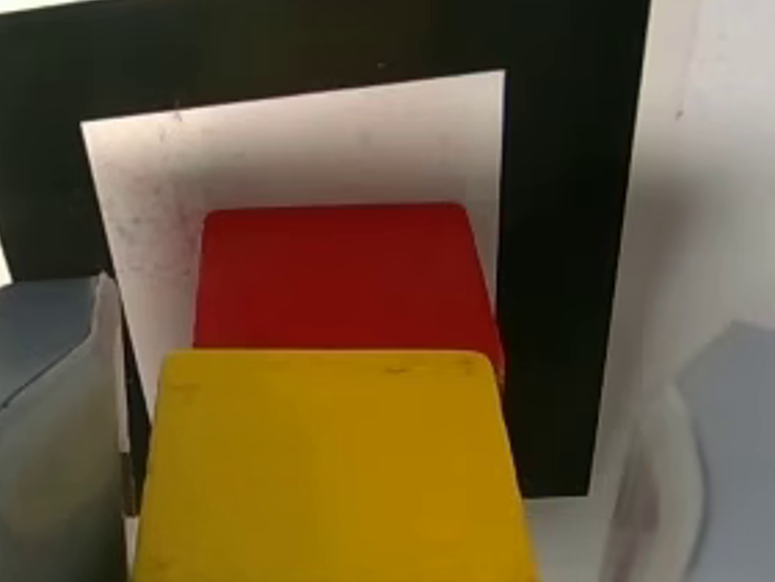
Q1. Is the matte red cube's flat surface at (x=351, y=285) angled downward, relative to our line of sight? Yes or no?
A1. no

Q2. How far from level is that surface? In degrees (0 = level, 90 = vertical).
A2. 89°

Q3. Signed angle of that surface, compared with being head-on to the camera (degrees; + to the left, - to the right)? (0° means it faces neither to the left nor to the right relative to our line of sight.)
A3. -1

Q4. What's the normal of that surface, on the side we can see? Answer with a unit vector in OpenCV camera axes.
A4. x=0.03, y=-0.80, z=-0.60

